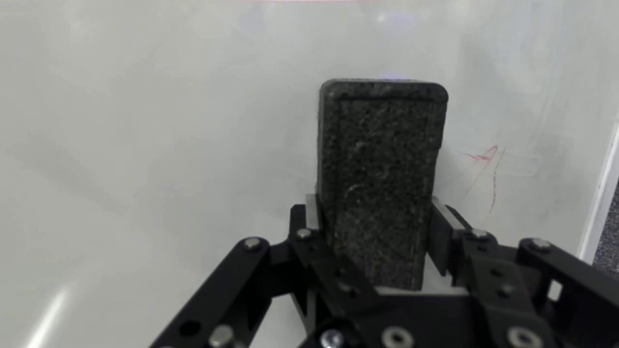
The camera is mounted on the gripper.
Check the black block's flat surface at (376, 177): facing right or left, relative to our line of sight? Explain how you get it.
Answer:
Normal (right, down, forward): x=0.08, y=0.27, z=-0.96
Result: Right
